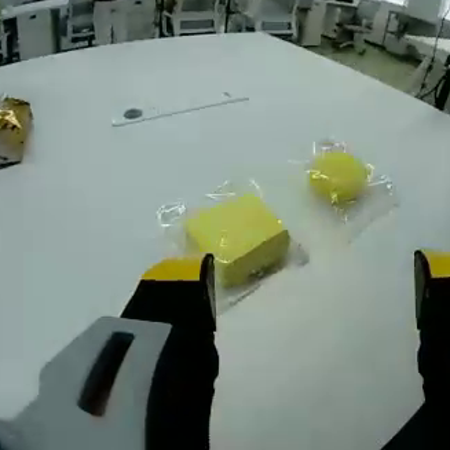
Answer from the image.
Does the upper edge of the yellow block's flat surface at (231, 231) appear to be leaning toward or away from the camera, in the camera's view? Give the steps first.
Normal (right, down, forward): x=-0.02, y=-0.65, z=-0.76
Result: Away

